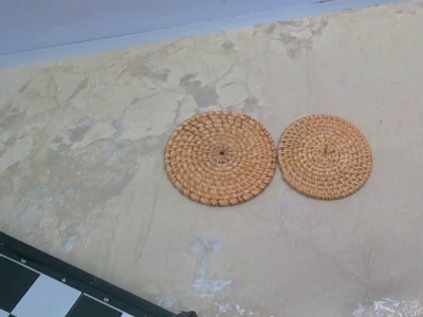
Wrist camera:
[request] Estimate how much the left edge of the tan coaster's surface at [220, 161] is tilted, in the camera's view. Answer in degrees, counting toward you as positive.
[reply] -6
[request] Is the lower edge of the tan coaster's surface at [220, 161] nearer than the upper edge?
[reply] Yep
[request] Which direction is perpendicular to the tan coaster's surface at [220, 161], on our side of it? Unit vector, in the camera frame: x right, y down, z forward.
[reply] [-0.11, -0.54, -0.83]
